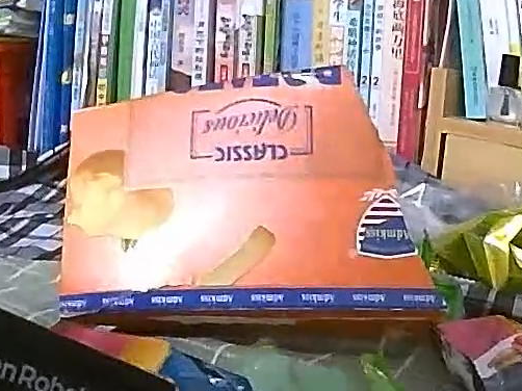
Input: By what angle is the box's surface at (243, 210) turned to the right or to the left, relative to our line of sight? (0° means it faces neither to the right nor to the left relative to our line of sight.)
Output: left by 6 deg
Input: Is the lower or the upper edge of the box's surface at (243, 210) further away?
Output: upper
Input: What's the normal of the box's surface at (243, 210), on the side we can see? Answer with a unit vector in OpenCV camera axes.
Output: [-0.08, -0.34, -0.94]
